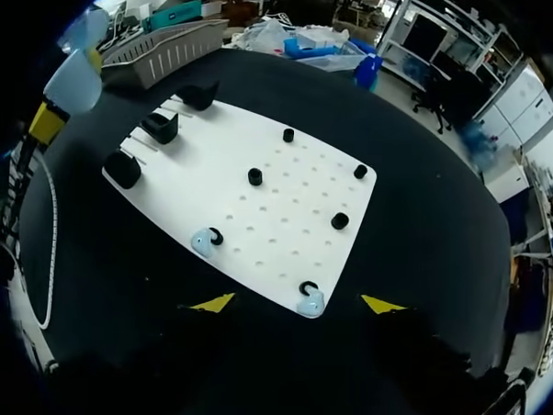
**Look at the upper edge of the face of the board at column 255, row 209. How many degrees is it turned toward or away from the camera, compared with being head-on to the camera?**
23 degrees away.

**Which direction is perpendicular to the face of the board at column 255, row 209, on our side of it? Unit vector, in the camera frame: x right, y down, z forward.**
x=0.05, y=-0.40, z=-0.91

